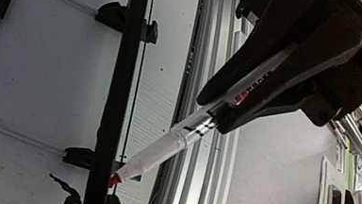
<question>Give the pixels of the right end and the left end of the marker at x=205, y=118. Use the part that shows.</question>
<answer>x=294, y=43 and x=109, y=185</answer>
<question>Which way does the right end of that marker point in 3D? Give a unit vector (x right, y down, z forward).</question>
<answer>[0.76, -0.53, 0.38]</answer>
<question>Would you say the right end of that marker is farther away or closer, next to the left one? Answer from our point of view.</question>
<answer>farther away</answer>
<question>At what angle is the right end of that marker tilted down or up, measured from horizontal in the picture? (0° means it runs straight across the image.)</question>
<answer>38° up</answer>
